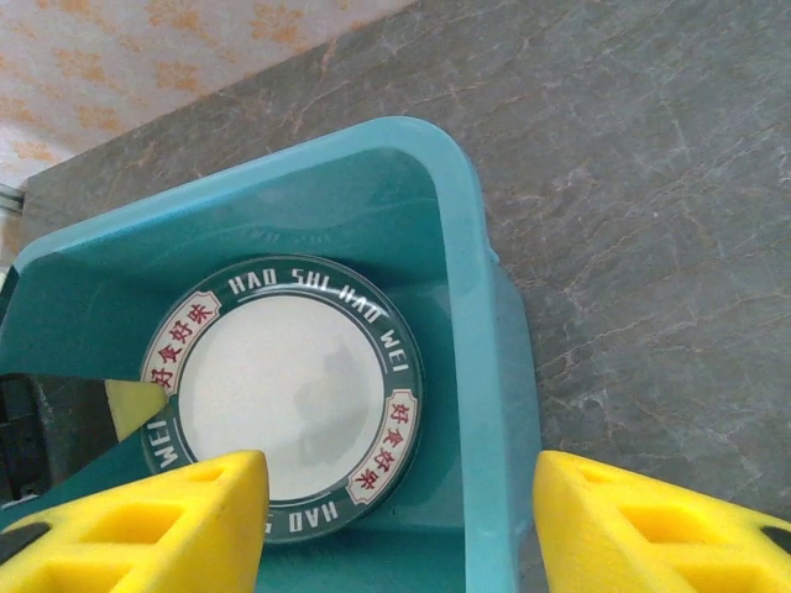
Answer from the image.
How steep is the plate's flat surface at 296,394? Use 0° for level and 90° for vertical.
18 deg
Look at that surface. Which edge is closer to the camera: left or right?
the right edge
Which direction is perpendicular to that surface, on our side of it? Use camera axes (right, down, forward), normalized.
x=-0.17, y=-0.11, z=-0.98
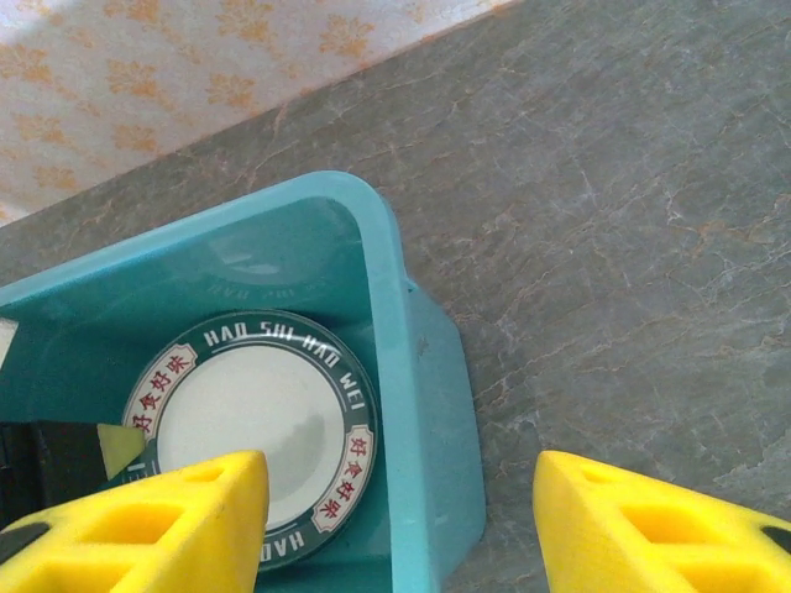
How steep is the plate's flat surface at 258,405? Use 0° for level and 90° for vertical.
24 deg
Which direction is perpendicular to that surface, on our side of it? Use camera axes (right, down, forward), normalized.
x=-0.08, y=-0.02, z=-1.00
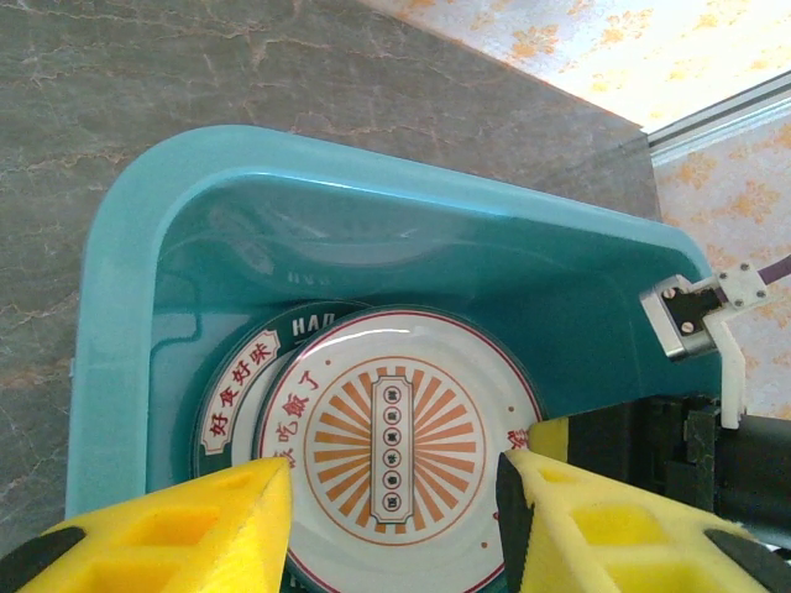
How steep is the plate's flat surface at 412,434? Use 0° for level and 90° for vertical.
27 deg
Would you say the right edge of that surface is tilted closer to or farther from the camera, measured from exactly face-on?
farther from the camera
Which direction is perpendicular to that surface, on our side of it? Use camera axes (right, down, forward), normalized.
x=0.15, y=-0.24, z=-0.96
